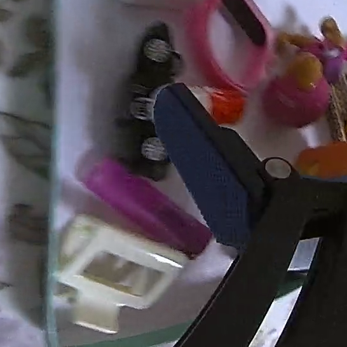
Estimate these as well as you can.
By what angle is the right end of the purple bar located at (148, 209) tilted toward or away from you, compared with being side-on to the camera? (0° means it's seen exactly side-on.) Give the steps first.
Ends: right (204, 248); left (92, 167)
Axis, left to right (right, down, forward): x=0.70, y=0.56, z=0.45
Result: away by 28°
